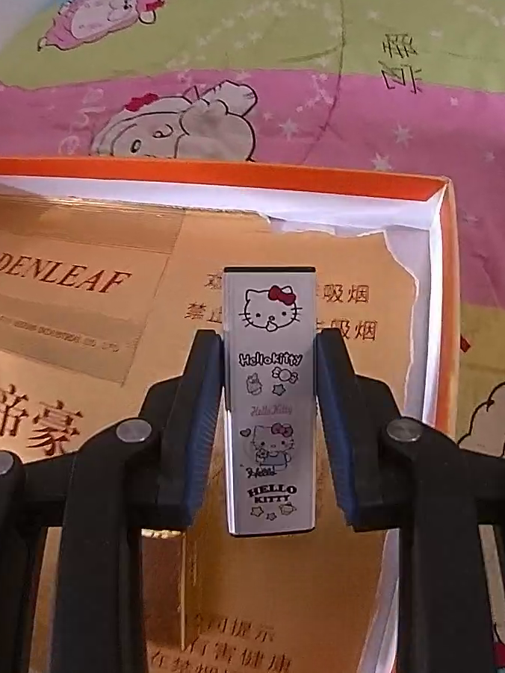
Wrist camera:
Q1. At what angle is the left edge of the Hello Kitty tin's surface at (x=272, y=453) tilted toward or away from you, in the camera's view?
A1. toward by 9 degrees

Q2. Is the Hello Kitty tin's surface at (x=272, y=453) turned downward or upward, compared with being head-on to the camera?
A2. down

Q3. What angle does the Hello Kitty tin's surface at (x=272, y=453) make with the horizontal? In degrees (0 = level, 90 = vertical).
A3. 31 degrees

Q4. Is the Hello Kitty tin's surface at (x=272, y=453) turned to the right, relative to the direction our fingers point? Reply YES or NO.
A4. YES

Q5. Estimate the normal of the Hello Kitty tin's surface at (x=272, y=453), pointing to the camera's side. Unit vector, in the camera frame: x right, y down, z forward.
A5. x=0.10, y=0.13, z=-0.99

